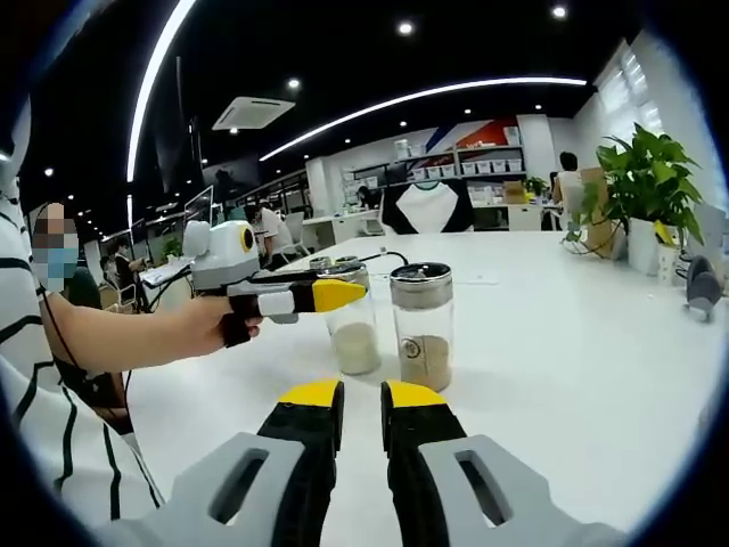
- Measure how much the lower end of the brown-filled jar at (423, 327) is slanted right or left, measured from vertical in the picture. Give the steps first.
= Ends: lower (426, 392); upper (416, 262)
Result: 4° right
